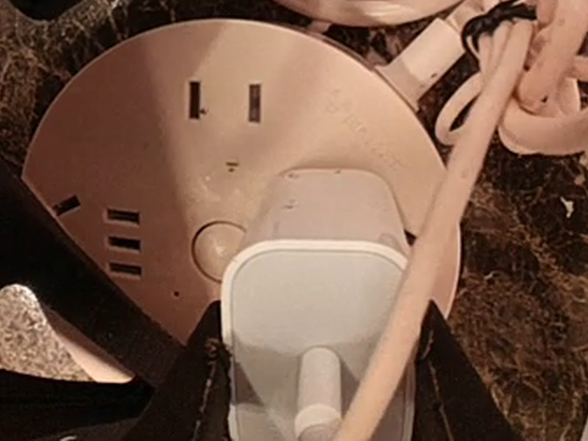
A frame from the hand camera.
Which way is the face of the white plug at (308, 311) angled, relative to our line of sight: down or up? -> down
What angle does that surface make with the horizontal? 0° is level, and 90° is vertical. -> 3°
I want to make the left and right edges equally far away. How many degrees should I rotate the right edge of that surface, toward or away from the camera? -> turn it away from the camera by 1°
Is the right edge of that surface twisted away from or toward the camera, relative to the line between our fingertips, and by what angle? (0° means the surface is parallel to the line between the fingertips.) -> 0°
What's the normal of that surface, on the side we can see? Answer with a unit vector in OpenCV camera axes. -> x=-0.04, y=0.18, z=-0.98
